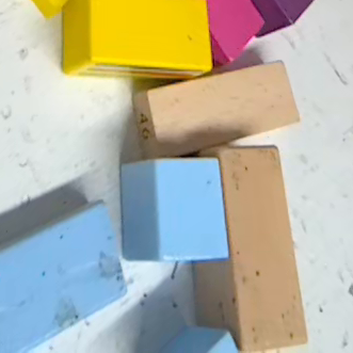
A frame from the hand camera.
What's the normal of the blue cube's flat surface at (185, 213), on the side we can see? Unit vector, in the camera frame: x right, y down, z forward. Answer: (0.53, -0.06, -0.85)
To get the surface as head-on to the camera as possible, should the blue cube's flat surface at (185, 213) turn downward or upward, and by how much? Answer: turn it down by 2°
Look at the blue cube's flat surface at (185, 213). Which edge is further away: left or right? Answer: right
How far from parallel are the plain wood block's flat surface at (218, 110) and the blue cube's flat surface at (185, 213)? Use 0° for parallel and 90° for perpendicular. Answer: 2°
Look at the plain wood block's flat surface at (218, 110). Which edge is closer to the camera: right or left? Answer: left
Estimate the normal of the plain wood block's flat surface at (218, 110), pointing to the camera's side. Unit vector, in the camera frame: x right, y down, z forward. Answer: (0.51, -0.03, -0.86)
